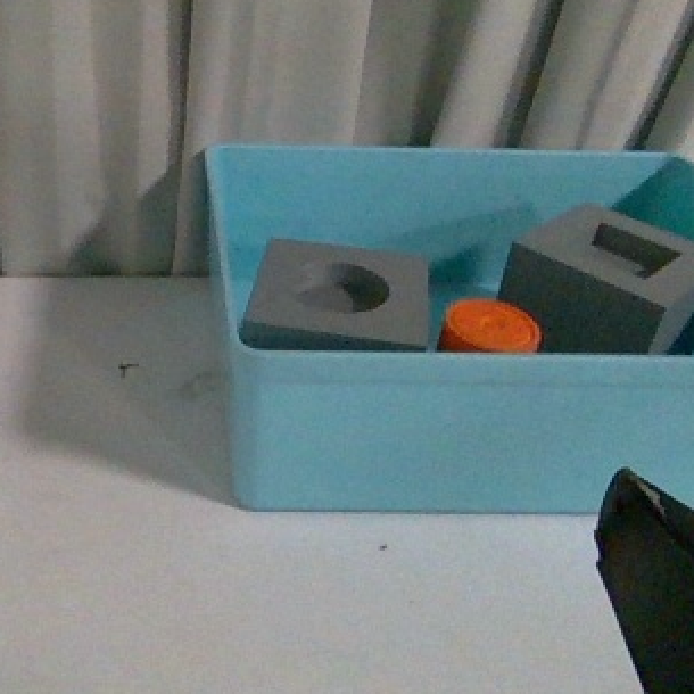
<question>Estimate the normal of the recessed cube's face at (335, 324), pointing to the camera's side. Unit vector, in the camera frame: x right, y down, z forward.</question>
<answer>[0.11, -0.81, -0.57]</answer>
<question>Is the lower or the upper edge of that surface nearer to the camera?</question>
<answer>The lower edge</answer>
